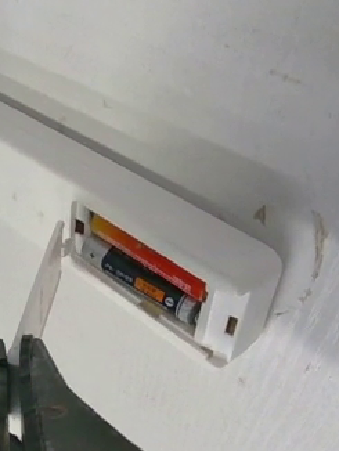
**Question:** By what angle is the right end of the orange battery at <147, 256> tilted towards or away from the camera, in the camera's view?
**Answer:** Towards the camera by 31°

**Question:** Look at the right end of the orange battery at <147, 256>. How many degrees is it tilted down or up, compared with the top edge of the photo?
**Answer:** Down by 33°

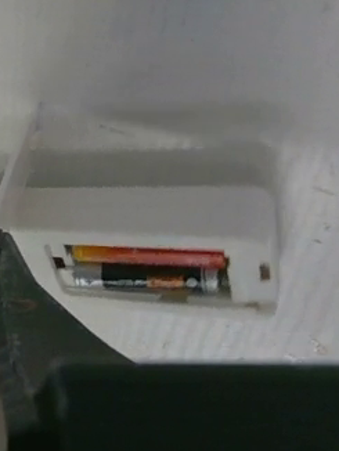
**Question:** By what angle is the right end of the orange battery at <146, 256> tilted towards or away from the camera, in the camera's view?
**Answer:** Towards the camera by 11°

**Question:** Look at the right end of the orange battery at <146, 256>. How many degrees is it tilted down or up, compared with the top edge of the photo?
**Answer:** Down by 2°

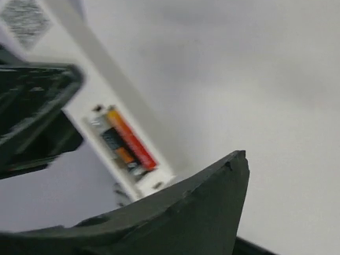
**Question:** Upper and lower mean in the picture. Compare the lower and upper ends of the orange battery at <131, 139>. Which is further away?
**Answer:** The upper end

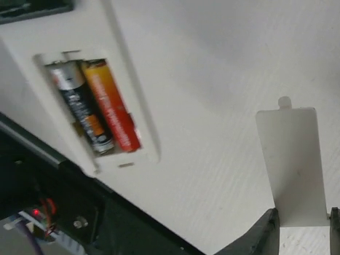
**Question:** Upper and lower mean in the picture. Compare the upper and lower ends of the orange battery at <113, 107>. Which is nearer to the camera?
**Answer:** The upper end

